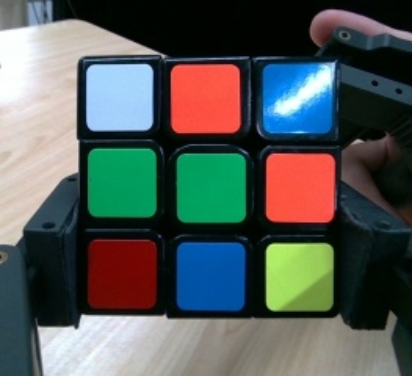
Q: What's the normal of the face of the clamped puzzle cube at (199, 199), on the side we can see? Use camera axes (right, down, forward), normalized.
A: [0.08, 0.01, -1.00]
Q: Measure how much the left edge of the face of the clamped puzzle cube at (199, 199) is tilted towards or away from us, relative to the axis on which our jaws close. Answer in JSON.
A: {"direction": "away", "degrees": 3}
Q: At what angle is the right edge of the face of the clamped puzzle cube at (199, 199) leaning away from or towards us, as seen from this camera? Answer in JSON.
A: {"direction": "away", "degrees": 3}
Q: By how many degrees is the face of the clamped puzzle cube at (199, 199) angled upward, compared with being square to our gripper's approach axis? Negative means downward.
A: 17
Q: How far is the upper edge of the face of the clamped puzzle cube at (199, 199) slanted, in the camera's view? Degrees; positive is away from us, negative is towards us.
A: -2
